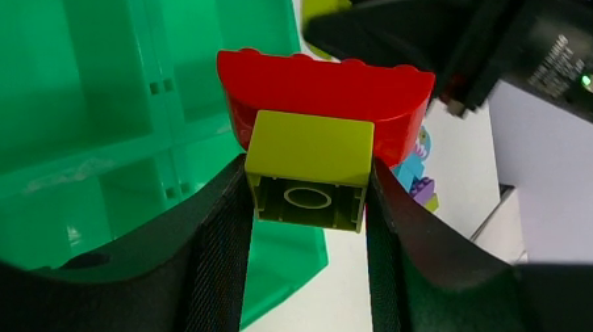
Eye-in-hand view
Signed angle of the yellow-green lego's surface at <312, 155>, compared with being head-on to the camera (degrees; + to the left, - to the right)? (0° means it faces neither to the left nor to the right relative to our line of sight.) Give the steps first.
Normal (right, down, forward): (-0.05, -0.40, -0.92)
Result: 2
